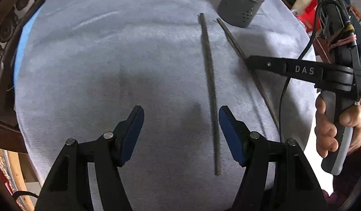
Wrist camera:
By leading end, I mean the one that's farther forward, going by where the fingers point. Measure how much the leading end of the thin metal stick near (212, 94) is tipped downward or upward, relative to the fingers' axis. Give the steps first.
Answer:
Ends: upper (200, 13); lower (217, 175)
Axis, lower to upper (right, down, forward): [-0.02, -0.97, 0.24]
Fingers: [-0.01, -0.48, 0.87]
Result: Up by 47 deg.
